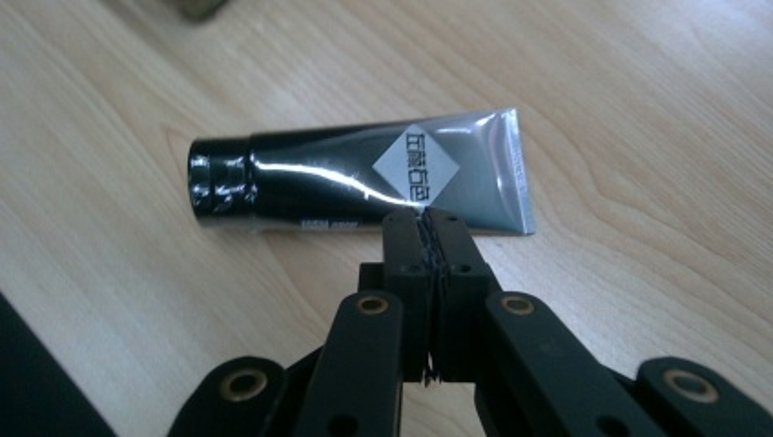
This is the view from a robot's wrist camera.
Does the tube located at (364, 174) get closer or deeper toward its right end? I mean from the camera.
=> deeper
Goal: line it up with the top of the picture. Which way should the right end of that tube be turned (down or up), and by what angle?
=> turn it 3° down
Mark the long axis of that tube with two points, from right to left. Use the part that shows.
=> (533, 165) and (189, 183)
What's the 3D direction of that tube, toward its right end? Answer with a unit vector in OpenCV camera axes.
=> (0.97, -0.08, 0.22)
